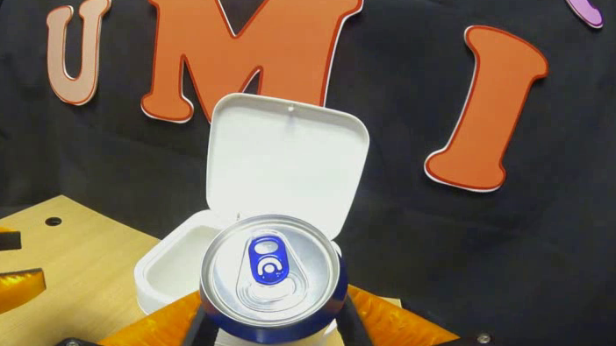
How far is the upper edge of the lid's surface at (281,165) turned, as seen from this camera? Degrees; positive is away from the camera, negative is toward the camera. -17
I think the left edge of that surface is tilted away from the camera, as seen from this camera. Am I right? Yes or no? yes
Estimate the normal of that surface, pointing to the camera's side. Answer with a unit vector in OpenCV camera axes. [-0.12, 0.31, -0.94]
